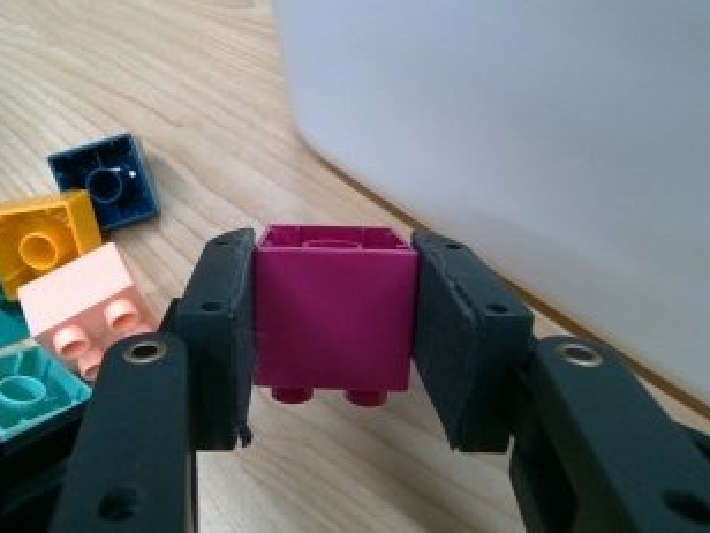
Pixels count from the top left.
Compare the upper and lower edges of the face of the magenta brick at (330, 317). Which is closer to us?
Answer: upper
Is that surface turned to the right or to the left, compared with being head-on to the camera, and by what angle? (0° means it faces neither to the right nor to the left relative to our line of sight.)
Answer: 0°
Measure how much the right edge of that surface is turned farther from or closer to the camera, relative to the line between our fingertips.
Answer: 4° closer
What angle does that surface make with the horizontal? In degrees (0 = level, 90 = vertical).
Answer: 47°
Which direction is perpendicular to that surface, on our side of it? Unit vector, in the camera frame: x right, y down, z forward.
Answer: [0.06, 0.23, -0.97]
